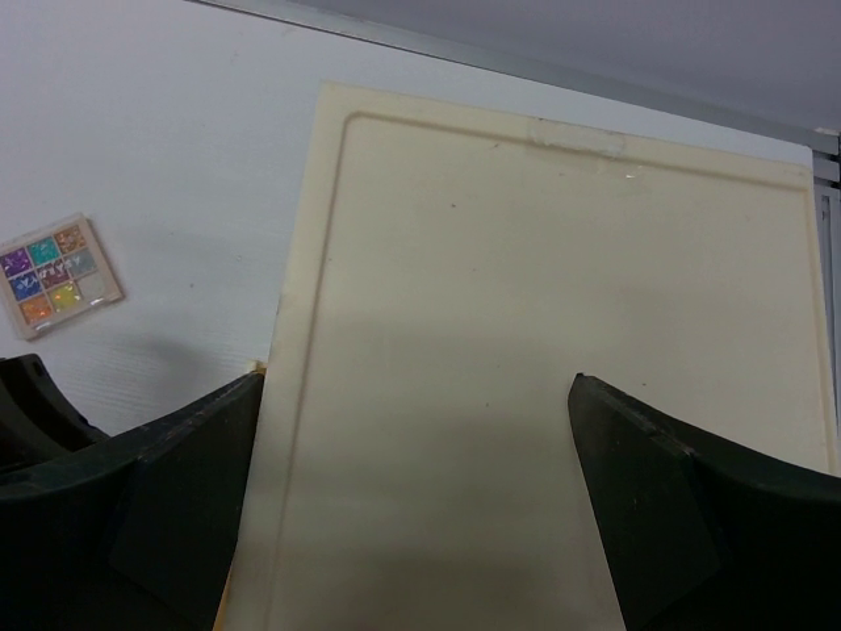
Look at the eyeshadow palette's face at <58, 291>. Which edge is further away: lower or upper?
the upper edge

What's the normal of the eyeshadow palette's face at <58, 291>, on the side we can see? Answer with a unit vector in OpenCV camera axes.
x=0.13, y=-0.23, z=-0.96

